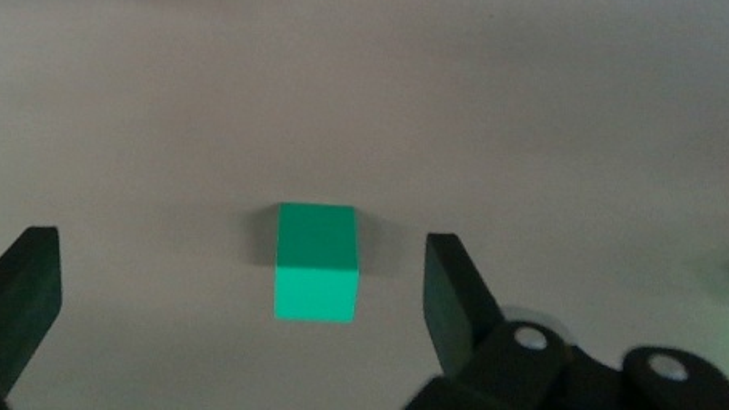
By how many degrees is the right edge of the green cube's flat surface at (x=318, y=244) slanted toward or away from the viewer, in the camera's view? Away from the viewer by 2°
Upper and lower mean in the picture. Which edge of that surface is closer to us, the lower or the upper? The lower edge
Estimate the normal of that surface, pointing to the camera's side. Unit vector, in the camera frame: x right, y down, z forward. (0.08, -0.68, -0.73)
